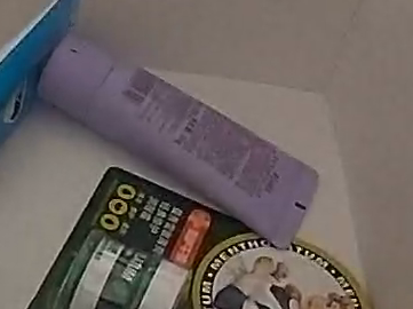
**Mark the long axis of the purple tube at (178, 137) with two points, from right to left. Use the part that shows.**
(308, 215) and (43, 64)

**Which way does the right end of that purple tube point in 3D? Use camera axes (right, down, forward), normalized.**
[0.86, 0.50, 0.07]

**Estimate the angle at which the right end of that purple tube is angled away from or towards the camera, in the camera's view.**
away by 2 degrees

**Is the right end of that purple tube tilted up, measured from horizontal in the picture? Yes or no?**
no

